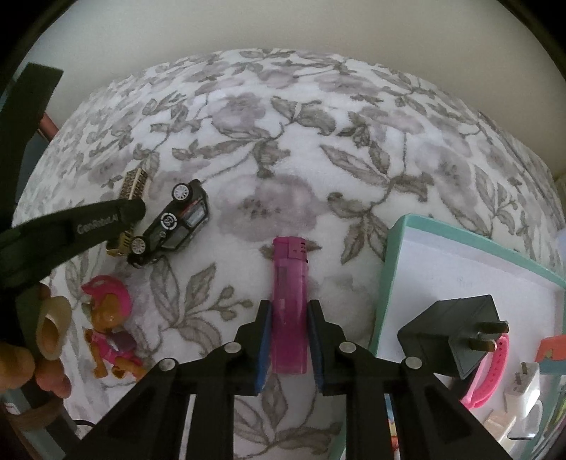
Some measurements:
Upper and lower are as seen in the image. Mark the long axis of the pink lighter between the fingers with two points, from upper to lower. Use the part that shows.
293,236 and 288,374
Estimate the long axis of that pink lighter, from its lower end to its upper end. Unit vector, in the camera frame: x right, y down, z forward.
(0.04, -0.91, 0.40)
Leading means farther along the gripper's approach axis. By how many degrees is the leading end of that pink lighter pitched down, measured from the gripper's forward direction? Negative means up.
-56
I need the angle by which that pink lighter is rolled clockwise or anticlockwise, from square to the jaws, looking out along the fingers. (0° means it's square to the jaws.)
Clockwise by 2 deg.
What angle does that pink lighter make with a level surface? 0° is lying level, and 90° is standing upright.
2 deg.
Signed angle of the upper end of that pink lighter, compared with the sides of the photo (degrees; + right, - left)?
2
